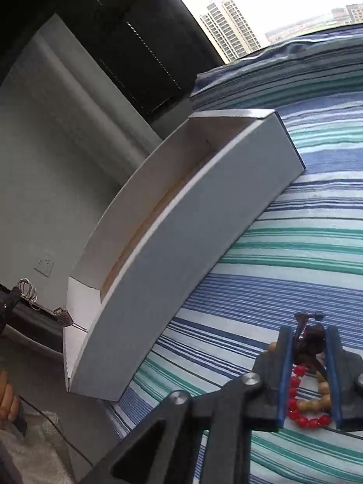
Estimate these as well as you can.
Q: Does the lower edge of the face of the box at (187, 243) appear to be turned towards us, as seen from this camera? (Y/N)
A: N
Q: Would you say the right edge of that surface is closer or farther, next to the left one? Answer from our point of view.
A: farther
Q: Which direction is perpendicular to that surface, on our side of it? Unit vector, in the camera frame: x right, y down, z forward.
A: (0.29, 0.43, -0.86)
